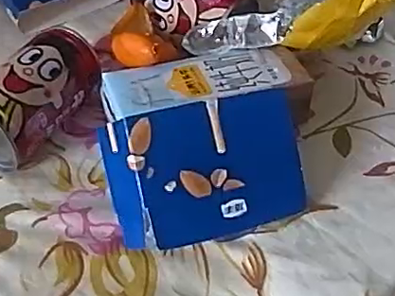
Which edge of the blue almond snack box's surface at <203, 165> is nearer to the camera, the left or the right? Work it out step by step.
Normal (right, down, forward): x=0.29, y=-0.04, z=-0.96
Result: The left edge
